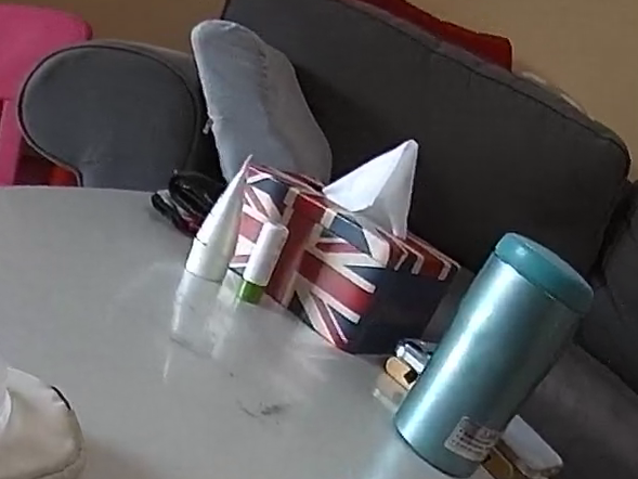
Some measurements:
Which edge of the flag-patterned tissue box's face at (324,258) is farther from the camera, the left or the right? The left edge.
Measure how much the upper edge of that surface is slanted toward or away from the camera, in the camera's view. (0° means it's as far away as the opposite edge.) 4 deg away from the camera.
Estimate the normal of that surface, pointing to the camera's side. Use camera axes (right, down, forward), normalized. x=-0.59, y=-0.07, z=-0.80
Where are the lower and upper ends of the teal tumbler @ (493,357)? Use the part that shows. (425,459) and (558,256)
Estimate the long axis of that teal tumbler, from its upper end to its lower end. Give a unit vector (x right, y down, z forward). x=-0.41, y=0.89, z=0.21
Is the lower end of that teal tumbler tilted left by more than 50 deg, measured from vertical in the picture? No.
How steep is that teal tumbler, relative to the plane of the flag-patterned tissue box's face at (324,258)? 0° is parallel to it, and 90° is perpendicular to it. 0 deg.
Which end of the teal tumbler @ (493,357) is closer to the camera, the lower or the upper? The upper end.
